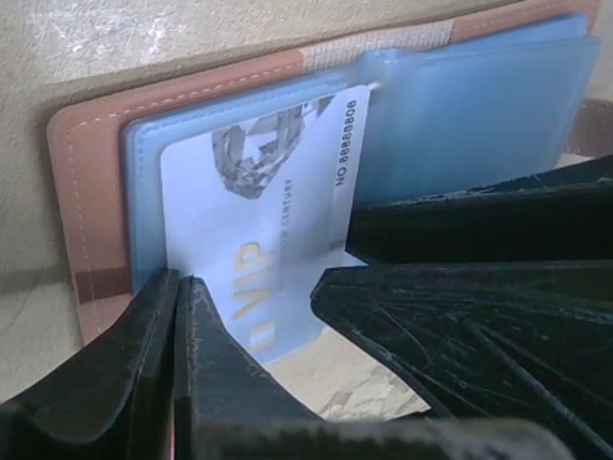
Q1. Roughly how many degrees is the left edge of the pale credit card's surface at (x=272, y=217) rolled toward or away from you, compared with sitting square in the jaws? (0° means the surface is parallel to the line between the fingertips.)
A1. 27° toward me.

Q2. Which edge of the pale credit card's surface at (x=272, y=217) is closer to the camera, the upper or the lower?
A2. The upper edge.

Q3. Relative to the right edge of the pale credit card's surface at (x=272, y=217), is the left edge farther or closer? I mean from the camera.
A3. Closer.

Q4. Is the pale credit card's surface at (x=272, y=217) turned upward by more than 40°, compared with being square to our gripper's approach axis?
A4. No.

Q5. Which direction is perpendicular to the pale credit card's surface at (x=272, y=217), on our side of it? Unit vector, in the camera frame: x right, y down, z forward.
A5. [0.56, 0.54, -0.63]

